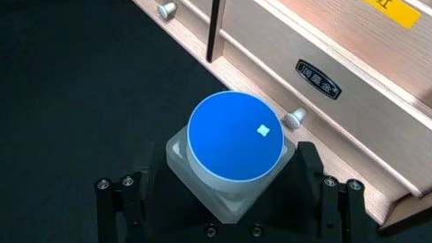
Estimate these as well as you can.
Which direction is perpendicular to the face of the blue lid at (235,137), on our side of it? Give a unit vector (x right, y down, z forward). [0.07, -0.47, -0.88]
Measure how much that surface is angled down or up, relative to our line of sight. 26 degrees up
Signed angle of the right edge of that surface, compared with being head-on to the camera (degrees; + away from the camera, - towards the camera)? 7
